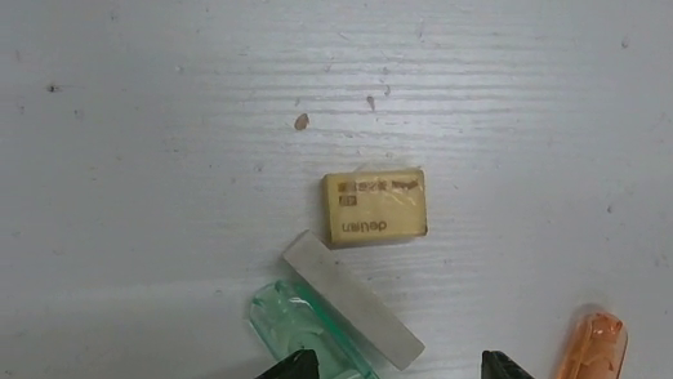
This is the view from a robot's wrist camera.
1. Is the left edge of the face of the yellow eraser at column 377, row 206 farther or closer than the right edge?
Closer.
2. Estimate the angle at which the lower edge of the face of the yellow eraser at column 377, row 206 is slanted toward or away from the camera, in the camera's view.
3 degrees toward.
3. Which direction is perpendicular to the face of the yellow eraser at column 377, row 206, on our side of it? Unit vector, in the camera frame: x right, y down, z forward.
x=0.14, y=-0.08, z=-0.99
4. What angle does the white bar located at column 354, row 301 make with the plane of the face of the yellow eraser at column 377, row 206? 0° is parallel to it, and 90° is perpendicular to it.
0 degrees.
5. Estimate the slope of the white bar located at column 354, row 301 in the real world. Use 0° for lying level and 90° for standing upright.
1 degree.
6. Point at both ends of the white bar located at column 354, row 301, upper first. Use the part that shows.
column 293, row 240 and column 413, row 360
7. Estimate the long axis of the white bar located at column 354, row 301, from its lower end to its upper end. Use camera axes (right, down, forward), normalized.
x=-0.68, y=-0.73, z=-0.03
